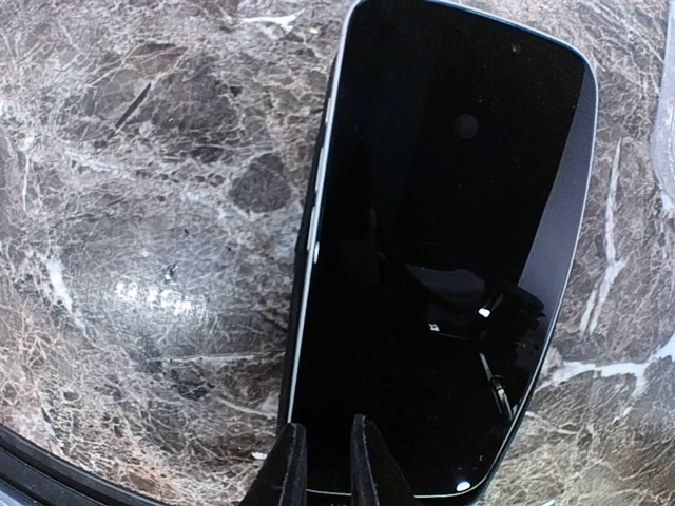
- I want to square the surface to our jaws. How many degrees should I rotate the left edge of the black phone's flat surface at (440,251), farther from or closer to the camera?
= Turn it farther from the camera by 2 degrees
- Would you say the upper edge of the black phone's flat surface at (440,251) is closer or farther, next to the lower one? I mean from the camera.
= Closer
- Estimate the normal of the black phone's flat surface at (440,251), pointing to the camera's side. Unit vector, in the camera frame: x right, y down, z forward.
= [0.05, 0.19, -0.98]
